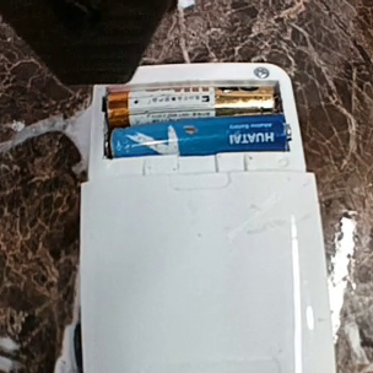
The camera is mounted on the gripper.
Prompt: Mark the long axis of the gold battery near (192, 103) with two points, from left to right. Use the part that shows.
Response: (106, 111) and (277, 100)

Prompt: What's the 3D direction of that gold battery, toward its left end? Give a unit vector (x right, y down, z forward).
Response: x=-1.00, y=0.08, z=-0.03

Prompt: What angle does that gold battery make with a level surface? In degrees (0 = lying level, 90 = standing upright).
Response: 0 degrees.

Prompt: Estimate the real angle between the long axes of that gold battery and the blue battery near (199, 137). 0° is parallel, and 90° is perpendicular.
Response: 2 degrees.

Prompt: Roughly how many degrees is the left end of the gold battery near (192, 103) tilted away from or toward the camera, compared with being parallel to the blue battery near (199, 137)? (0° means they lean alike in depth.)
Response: Toward by 2 degrees.

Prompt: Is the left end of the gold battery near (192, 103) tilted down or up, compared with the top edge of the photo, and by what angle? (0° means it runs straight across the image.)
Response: Down by 4 degrees.

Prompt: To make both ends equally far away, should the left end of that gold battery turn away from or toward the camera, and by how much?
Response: Turn it away from the camera by 3 degrees.

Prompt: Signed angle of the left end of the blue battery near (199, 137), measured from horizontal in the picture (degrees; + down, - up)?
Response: 5

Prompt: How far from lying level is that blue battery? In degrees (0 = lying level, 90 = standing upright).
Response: 2 degrees.

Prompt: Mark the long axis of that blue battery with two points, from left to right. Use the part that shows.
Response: (110, 146) and (288, 132)

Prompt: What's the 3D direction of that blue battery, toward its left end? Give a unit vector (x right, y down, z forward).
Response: x=-1.00, y=0.09, z=0.02

